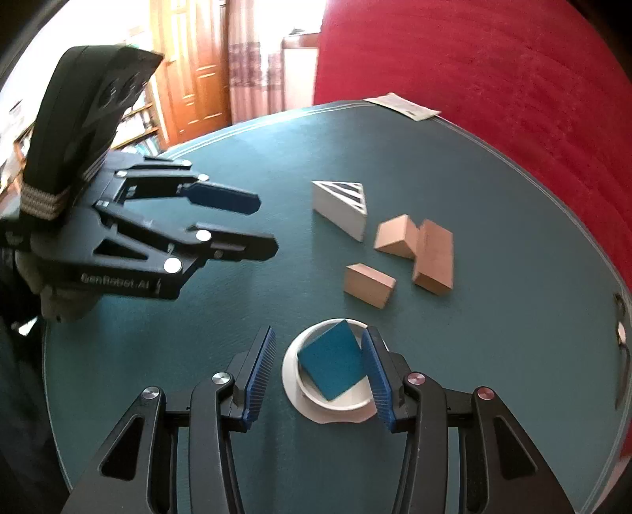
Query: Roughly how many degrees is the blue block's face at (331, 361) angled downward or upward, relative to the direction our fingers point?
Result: 22 degrees up
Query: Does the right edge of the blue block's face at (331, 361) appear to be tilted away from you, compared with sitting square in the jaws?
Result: yep
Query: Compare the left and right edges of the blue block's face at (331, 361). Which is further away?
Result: right
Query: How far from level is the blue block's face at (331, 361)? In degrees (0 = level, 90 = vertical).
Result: 31 degrees
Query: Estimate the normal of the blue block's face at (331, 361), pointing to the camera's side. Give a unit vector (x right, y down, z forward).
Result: (0.19, -0.18, -0.96)
